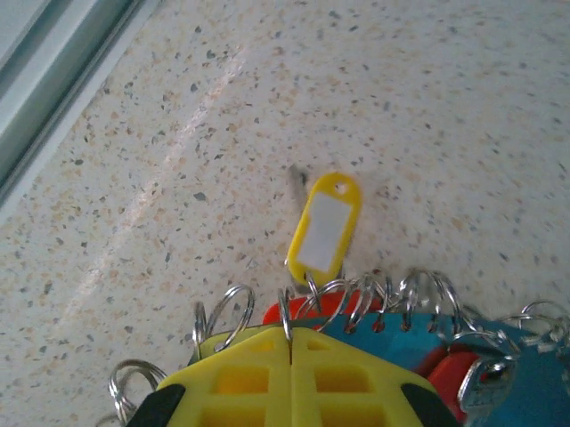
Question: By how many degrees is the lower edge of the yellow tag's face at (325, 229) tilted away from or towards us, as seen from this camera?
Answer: 3° towards

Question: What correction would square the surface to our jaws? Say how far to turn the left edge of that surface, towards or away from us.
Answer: turn it 2° away from us

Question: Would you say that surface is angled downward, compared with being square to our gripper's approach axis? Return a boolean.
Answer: false

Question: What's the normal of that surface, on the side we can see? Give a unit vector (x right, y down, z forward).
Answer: (0.03, -0.10, -0.99)

